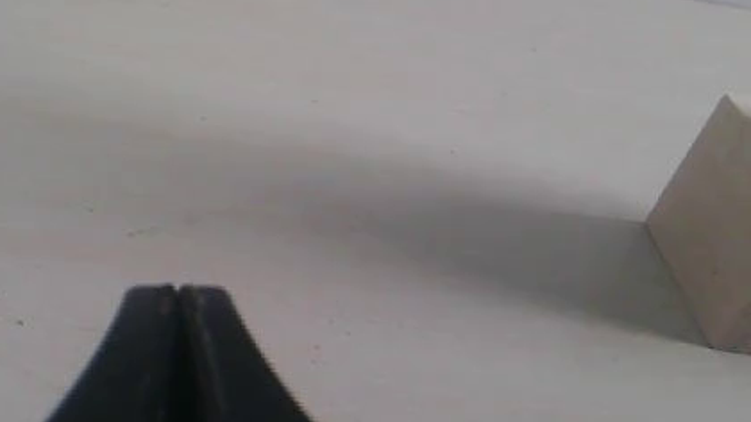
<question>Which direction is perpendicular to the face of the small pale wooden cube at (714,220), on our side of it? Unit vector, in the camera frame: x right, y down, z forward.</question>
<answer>(-0.96, -0.20, -0.20)</answer>
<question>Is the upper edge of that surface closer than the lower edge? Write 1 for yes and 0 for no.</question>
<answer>0</answer>
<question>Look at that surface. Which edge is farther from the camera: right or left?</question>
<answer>the left edge</answer>
